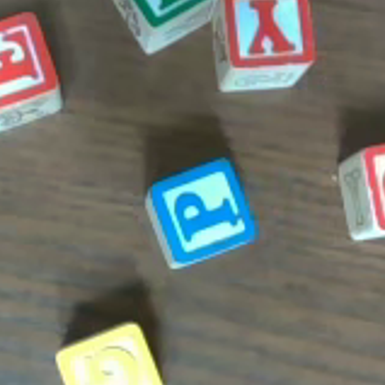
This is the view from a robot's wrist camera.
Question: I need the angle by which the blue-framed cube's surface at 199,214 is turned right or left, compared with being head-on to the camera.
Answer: 6° right

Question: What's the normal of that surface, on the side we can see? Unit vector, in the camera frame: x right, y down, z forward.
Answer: x=0.10, y=-0.13, z=-0.99

